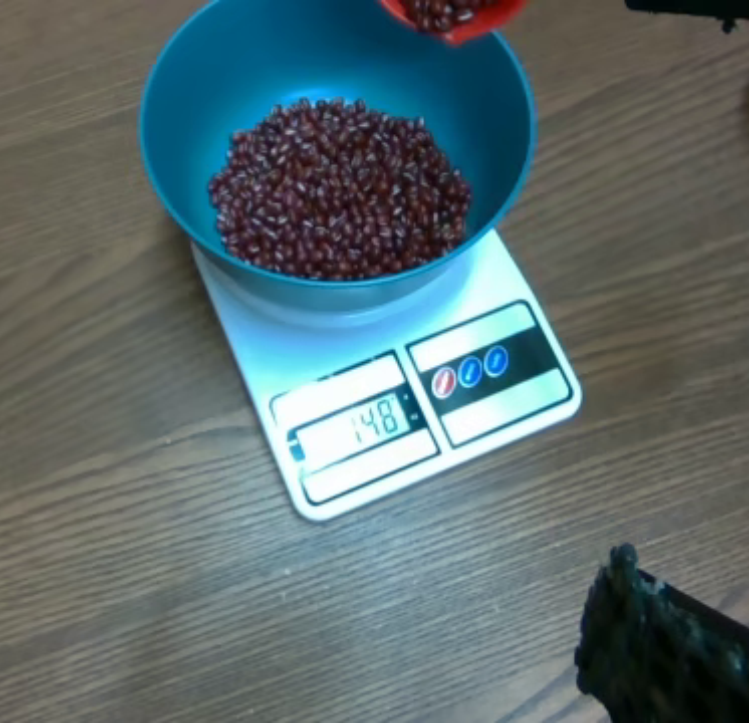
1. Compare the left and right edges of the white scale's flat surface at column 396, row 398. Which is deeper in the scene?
right
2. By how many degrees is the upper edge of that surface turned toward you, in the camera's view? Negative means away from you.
-12
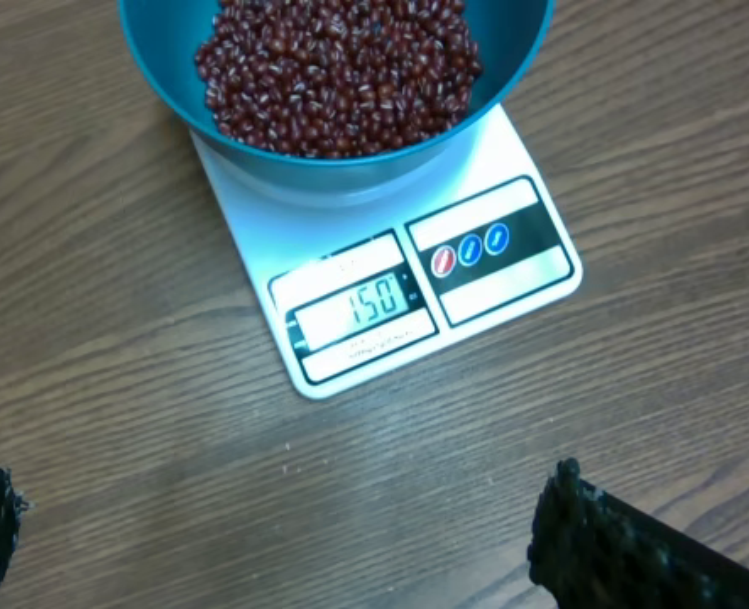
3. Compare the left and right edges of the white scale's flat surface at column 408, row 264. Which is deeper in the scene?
right
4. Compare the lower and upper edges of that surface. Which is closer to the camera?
lower
